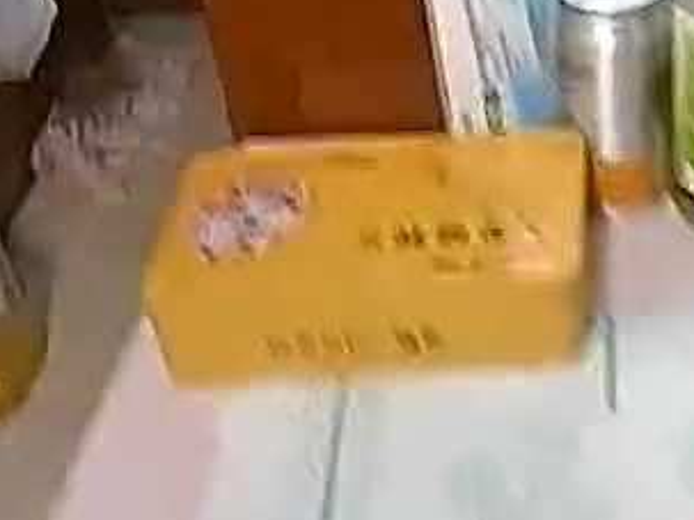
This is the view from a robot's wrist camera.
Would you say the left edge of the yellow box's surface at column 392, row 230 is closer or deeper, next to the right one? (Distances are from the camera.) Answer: deeper
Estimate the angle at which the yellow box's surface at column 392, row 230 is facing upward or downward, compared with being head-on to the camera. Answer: upward by 52°
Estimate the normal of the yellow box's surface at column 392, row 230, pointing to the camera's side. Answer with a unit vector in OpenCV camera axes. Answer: x=-0.17, y=-0.76, z=-0.63
